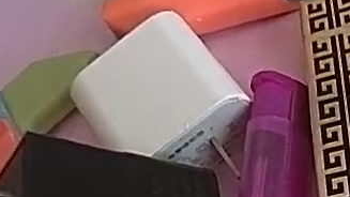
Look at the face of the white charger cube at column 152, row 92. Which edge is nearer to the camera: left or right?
right
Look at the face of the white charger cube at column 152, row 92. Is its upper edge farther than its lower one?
yes
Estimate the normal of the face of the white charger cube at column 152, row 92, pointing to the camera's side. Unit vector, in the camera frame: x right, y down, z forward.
x=-0.37, y=-0.51, z=-0.78
